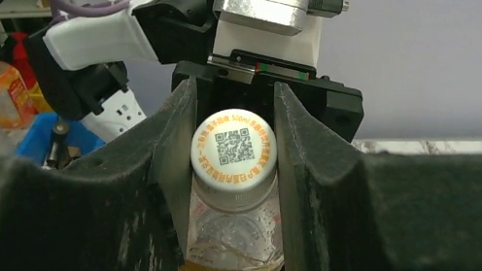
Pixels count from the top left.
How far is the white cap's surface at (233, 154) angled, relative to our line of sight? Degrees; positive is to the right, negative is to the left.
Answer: -4
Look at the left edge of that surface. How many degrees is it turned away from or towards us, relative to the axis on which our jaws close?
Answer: 0°
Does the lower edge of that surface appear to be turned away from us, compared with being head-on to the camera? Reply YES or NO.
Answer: NO
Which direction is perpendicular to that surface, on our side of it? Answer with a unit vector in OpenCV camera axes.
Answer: (-0.05, -0.46, -0.89)
